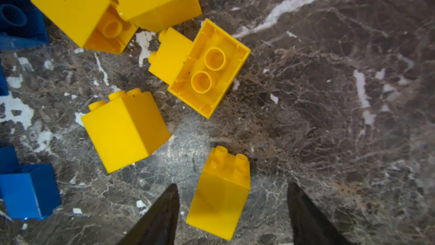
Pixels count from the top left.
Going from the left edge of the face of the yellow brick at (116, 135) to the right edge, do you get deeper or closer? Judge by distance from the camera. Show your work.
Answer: Normal (right, down, forward): x=-0.17, y=0.27, z=-0.95
Result: Closer
